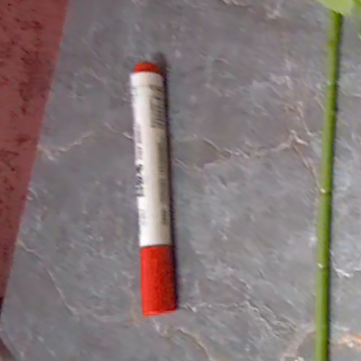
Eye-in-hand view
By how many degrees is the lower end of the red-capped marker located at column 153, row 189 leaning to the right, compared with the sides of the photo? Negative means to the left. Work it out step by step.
Ends: lower column 159, row 314; upper column 147, row 63
Result: 3
